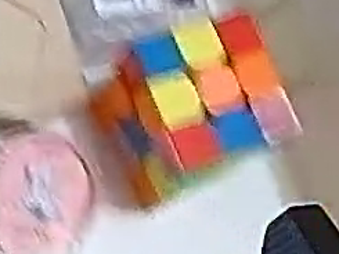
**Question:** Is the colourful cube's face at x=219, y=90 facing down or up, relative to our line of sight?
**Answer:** Up.

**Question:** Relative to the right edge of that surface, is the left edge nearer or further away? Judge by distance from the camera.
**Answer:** Nearer.

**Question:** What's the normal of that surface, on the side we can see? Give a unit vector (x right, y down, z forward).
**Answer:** [0.33, -0.32, -0.89]

